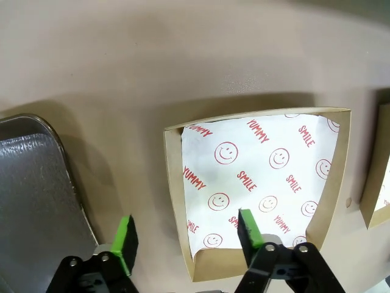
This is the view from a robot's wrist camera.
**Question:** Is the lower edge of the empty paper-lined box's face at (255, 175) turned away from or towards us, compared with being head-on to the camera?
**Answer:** Away

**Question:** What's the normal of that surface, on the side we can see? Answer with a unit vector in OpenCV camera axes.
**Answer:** [0.05, 0.35, -0.94]

